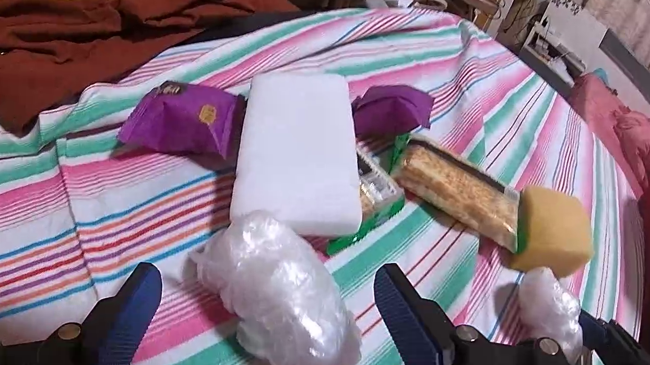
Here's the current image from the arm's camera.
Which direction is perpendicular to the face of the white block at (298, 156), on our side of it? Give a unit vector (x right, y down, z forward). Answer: x=0.18, y=-0.53, z=-0.83
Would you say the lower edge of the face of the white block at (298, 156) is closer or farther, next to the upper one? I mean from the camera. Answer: closer
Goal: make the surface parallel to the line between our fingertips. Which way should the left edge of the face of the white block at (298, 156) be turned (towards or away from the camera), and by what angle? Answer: turn it 1° away from the camera
